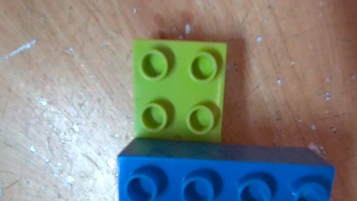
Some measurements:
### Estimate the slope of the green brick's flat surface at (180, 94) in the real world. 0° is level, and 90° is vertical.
2 degrees

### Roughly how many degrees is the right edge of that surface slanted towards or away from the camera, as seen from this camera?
5 degrees towards the camera

